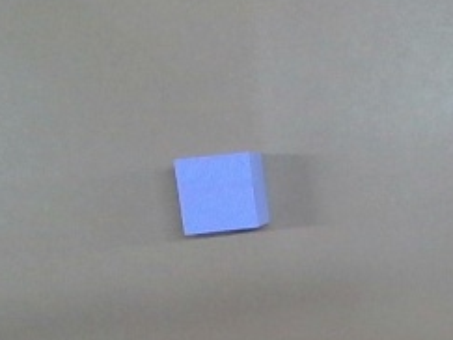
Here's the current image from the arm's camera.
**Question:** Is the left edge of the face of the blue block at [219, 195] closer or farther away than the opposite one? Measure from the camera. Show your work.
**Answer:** Normal (right, down, forward): [-0.19, -0.05, -0.98]
Result: Farther away

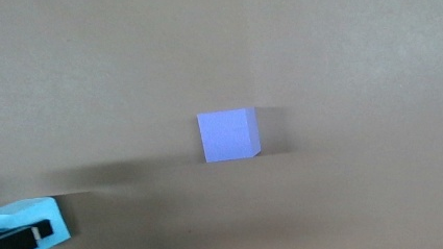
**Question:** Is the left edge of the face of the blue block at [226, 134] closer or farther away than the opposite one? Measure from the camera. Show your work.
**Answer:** Normal (right, down, forward): [-0.24, 0.04, -0.97]
Result: Farther away

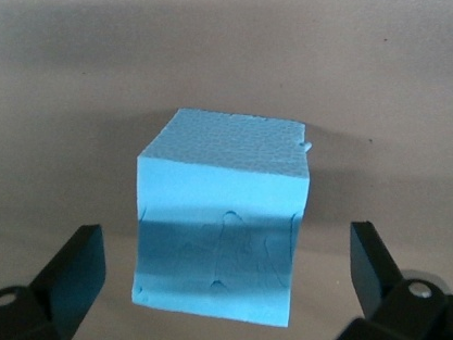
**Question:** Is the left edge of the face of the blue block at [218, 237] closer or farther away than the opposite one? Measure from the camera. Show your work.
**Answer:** Normal (right, down, forward): [-0.15, 0.38, -0.91]
Result: Farther away

